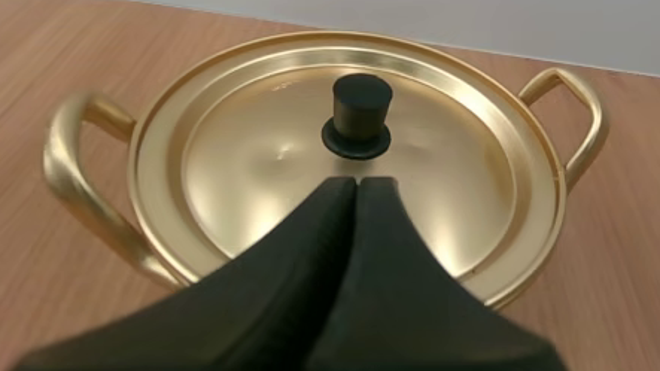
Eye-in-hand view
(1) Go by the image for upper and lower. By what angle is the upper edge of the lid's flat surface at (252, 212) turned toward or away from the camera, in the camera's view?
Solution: 44° away
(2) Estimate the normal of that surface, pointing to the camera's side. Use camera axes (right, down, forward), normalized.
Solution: x=0.10, y=-0.72, z=-0.69
